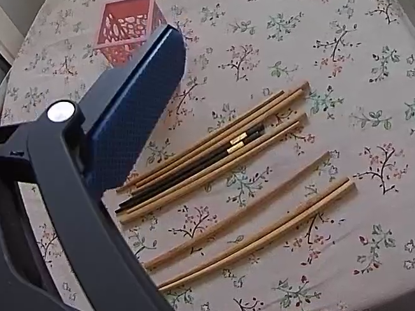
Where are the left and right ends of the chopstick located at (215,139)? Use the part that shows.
(122,190) and (307,81)
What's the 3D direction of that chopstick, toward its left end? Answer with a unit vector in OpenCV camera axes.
x=-0.84, y=0.53, z=0.14
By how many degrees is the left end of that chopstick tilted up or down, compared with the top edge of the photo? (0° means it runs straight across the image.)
30° down
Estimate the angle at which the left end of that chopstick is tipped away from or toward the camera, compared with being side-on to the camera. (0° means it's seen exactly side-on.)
6° away from the camera
